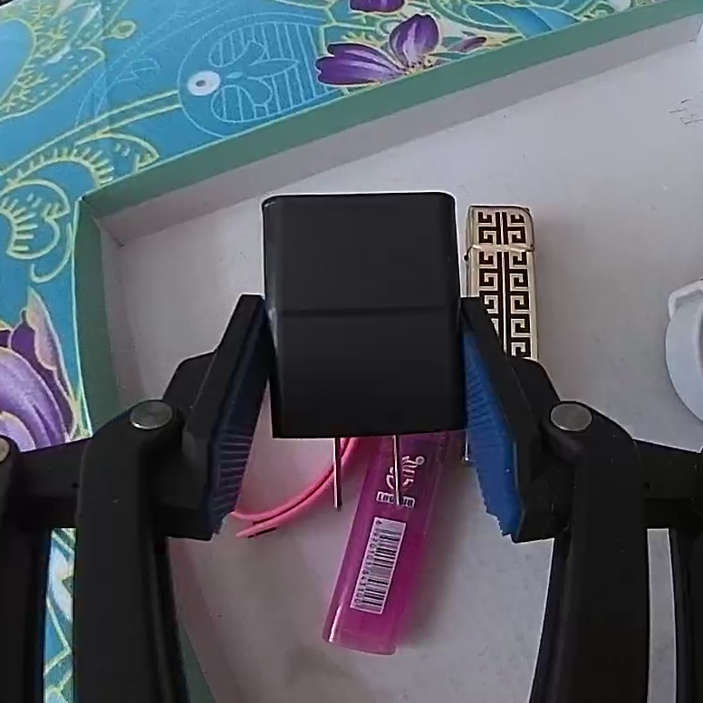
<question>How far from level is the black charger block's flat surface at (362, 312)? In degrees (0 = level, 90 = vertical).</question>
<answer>12 degrees</answer>
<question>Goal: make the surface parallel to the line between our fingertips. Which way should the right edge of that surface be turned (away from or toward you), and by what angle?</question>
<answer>0 degrees</answer>
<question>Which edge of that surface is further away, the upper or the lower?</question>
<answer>upper</answer>
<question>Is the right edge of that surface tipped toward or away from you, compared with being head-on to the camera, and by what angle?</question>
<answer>2 degrees away</answer>
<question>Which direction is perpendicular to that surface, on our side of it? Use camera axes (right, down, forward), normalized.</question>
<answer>[0.01, -0.11, -0.99]</answer>
